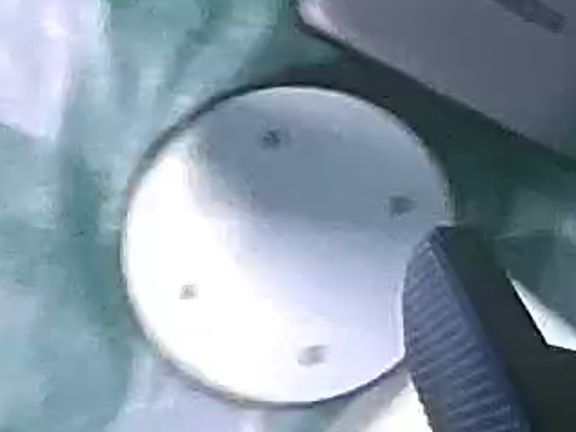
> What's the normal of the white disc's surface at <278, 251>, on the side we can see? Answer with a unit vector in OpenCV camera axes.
(0.07, 0.19, -0.98)
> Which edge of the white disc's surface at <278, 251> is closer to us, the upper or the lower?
upper
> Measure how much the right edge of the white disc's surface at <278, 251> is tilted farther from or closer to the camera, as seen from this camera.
4° farther
